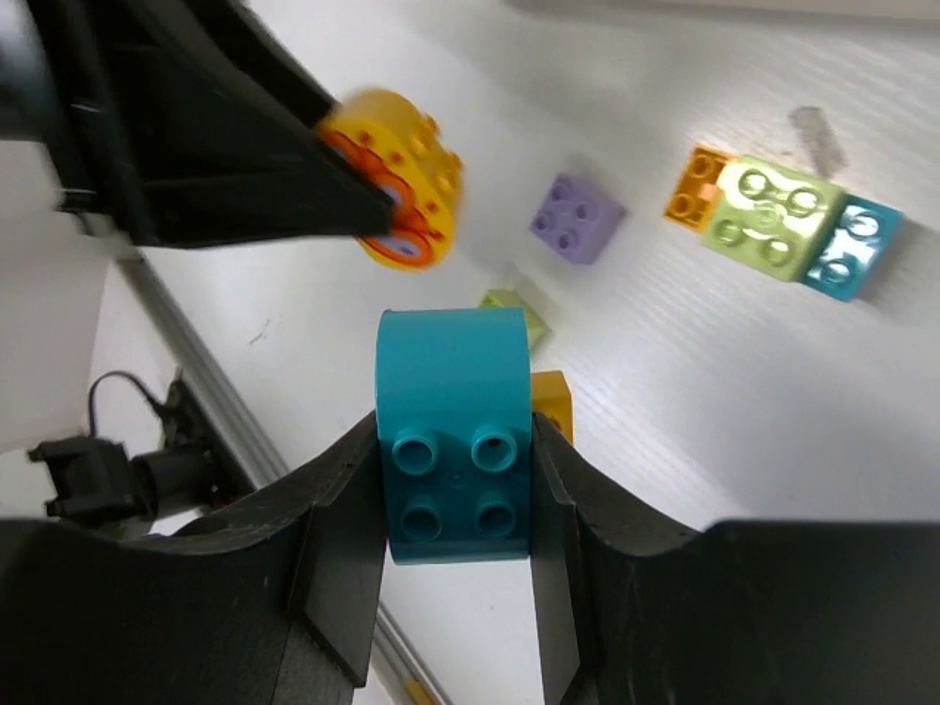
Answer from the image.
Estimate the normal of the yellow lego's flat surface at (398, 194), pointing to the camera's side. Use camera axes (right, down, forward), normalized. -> (-0.15, 0.64, -0.75)
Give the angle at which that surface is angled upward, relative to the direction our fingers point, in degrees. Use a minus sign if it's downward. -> 10
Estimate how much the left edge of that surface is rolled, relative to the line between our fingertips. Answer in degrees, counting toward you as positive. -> -7
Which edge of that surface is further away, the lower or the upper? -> lower
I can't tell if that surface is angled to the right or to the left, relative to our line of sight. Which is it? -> left
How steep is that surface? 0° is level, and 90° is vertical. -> 43°
